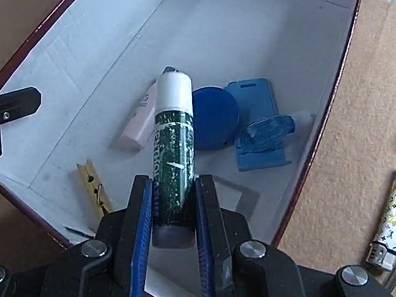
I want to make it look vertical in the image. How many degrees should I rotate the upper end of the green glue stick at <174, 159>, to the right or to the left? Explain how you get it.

Ends: upper <173, 71>; lower <174, 248>
Result: 0°

